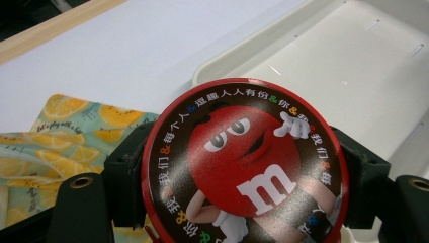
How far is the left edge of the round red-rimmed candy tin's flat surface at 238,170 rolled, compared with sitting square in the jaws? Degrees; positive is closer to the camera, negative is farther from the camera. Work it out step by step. Normal (right, down, forward): (0.04, -0.37, -0.93)
Line between the fingertips: (1.00, 0.00, 0.00)
Result: 2
